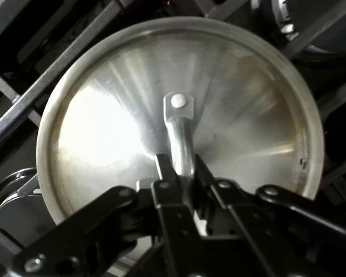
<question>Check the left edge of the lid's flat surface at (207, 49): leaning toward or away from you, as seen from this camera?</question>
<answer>toward me</answer>
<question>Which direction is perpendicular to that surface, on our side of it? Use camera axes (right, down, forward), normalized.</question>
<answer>x=0.09, y=0.07, z=-0.99</answer>
